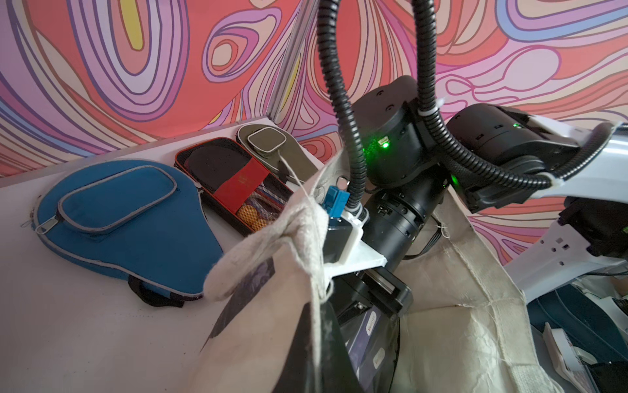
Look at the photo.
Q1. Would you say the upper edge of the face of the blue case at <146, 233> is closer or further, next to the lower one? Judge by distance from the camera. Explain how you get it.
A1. Normal (right, down, forward): (0.49, -0.61, -0.62)
Result: further

